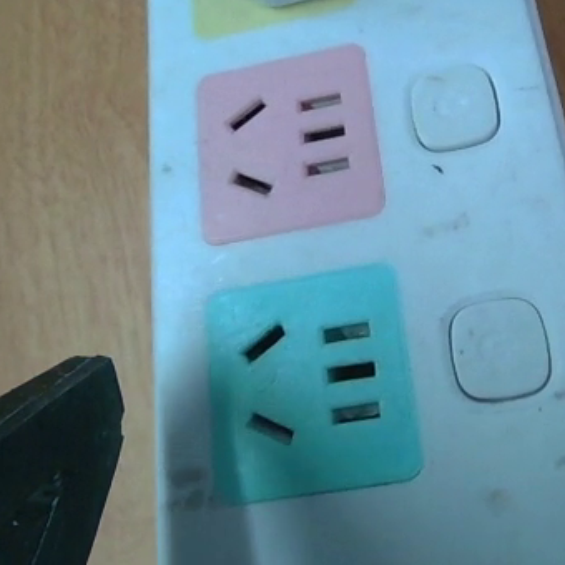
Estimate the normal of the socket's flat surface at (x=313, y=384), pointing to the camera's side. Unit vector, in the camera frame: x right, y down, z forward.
[-0.35, -0.14, -0.93]
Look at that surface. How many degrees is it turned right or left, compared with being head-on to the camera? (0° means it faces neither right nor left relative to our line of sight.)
18 degrees left
